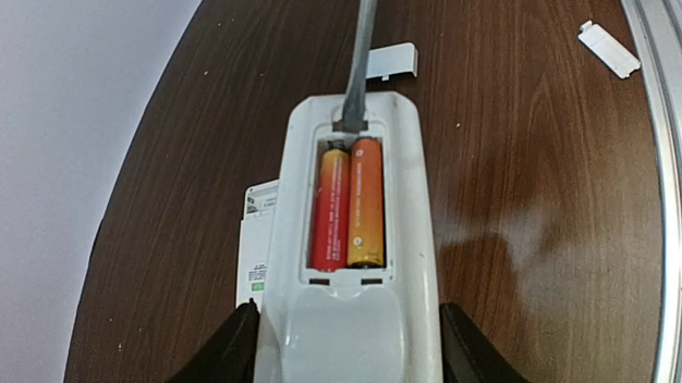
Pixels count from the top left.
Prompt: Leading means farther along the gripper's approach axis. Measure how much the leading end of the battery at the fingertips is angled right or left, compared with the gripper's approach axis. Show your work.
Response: Ends: upper (368, 138); lower (365, 267)
Axis, lower to upper (right, down, forward): [0.06, -0.85, 0.52]
Fingers: [0.02, -0.55, 0.83]
Result: Right by 3°

